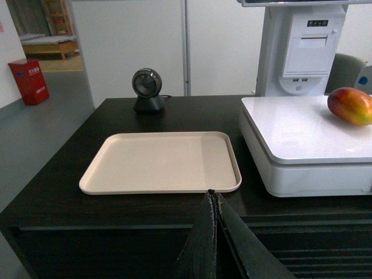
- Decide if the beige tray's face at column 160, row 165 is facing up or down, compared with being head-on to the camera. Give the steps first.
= Normal (right, down, forward): [-0.05, -0.87, -0.49]
Result: up
